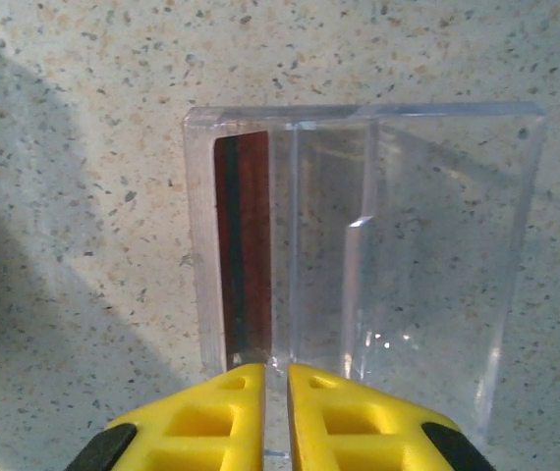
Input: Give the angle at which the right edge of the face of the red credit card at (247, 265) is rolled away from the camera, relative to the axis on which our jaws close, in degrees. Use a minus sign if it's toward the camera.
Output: 16
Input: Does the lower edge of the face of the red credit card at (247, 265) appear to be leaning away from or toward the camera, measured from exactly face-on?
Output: Away
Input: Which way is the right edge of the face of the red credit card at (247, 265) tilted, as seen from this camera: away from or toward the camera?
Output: Away
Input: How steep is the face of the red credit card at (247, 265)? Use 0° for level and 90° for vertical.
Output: 15°
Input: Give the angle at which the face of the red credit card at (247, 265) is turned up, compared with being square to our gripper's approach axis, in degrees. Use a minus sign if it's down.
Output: 8
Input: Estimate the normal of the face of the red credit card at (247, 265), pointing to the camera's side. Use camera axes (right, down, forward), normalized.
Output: x=0.29, y=0.28, z=-0.91
